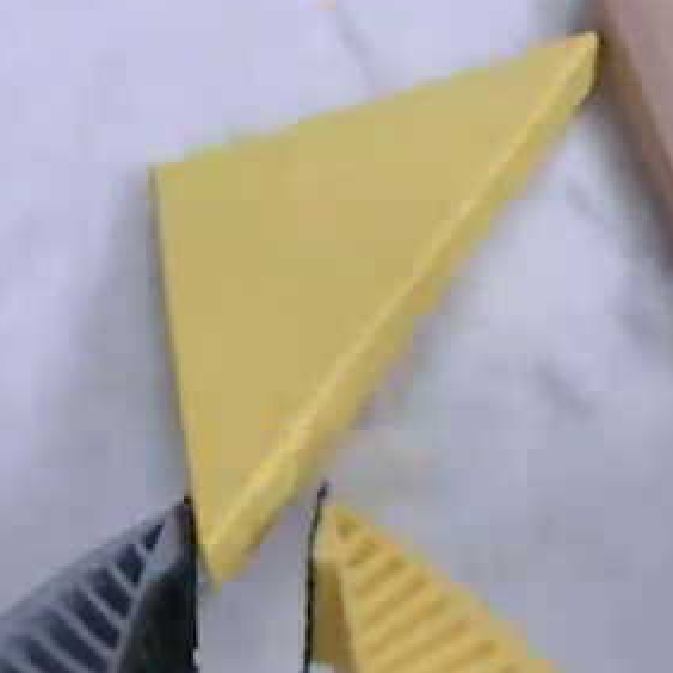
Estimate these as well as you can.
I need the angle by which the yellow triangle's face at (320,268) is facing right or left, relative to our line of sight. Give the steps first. Normal (right, down, forward): x=-0.17, y=-0.51, z=-0.84
Result: left by 13 deg
